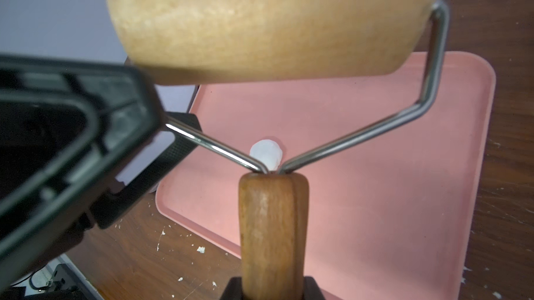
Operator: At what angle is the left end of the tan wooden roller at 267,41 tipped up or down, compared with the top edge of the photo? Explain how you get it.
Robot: Ends: left 120,46; right 422,36
Result: 2° down
